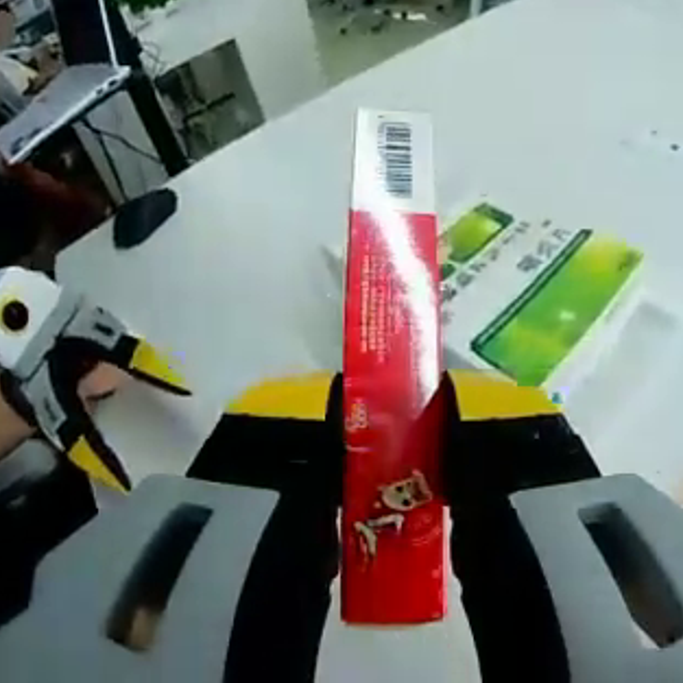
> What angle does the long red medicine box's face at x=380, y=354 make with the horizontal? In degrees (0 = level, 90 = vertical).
31°
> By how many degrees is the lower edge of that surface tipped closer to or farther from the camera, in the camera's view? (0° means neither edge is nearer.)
Closer by 10°
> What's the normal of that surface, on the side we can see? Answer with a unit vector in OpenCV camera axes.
x=0.02, y=-0.20, z=-0.98
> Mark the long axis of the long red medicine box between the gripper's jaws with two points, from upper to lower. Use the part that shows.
x=392, y=109 and x=394, y=625
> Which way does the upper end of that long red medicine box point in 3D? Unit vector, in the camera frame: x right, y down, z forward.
x=0.04, y=-0.98, z=0.19
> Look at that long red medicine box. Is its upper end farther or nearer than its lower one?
Farther
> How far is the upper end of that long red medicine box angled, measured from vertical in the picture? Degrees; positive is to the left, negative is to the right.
0
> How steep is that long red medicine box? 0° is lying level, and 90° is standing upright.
23°
